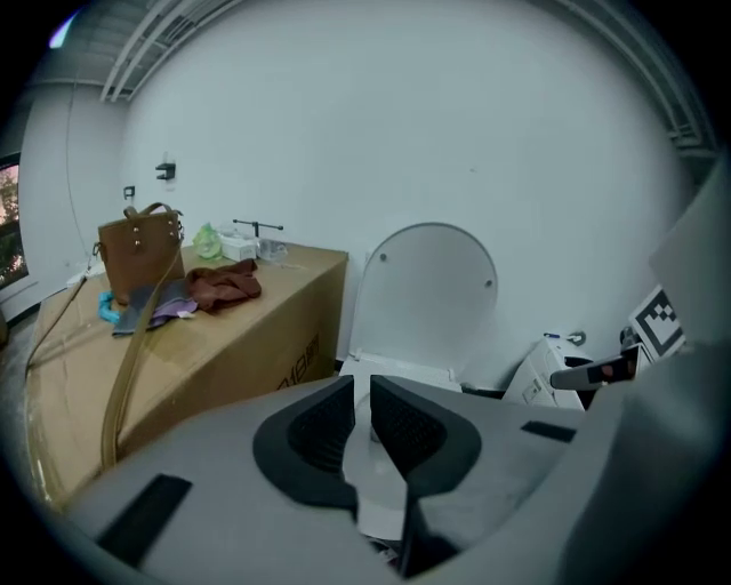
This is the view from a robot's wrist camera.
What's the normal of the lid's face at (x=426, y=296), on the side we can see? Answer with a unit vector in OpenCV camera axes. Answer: (-0.15, 0.27, -0.95)
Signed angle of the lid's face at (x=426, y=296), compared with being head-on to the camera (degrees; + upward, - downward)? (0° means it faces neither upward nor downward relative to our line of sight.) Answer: -17
